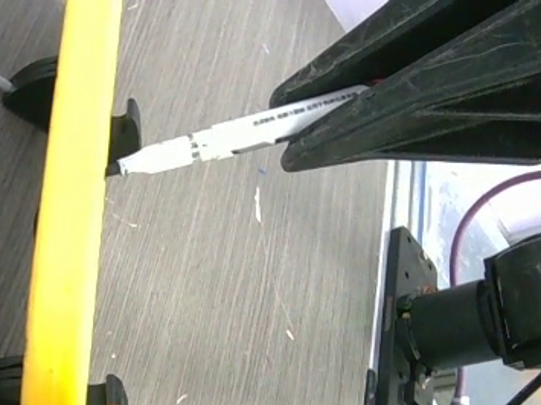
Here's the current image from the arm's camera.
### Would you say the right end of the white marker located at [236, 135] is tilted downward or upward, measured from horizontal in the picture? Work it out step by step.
Ends: right [367, 96]; left [118, 170]
Result: Up

